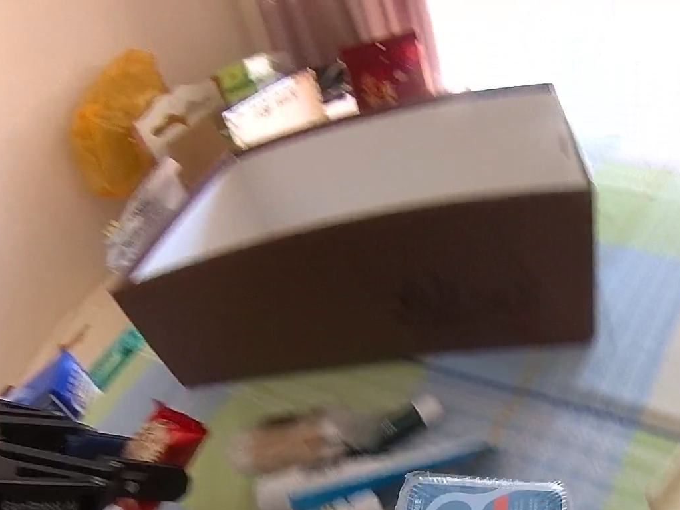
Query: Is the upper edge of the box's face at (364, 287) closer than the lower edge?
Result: yep
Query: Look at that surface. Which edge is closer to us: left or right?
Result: the right edge
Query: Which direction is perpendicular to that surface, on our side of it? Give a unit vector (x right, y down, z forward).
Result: x=-0.23, y=0.58, z=-0.78
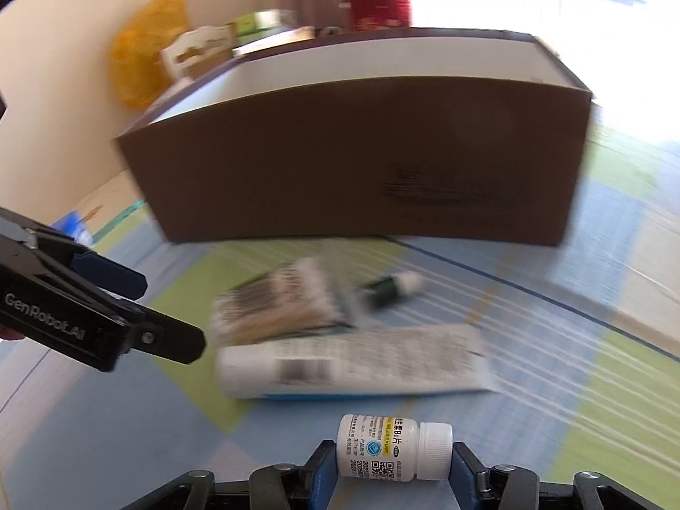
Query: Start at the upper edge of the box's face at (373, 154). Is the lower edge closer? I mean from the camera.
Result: nope
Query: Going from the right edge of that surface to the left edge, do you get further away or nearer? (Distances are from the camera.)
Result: further away
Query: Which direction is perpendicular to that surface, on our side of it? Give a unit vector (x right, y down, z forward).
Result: x=-0.24, y=0.68, z=-0.70
